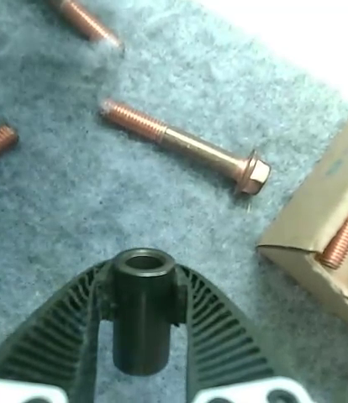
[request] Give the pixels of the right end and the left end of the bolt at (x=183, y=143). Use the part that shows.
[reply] (x=266, y=181) and (x=99, y=105)
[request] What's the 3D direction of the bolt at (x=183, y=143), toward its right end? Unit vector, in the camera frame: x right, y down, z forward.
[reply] x=0.91, y=0.42, z=-0.02
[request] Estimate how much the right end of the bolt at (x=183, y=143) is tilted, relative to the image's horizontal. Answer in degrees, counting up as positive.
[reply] -25
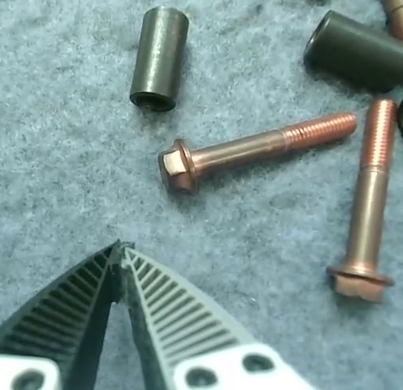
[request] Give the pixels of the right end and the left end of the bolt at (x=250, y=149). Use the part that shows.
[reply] (x=356, y=121) and (x=161, y=173)
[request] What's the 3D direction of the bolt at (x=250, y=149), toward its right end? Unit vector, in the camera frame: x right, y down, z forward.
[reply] x=0.93, y=-0.26, z=0.28
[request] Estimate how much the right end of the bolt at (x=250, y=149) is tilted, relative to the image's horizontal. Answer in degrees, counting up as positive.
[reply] 15
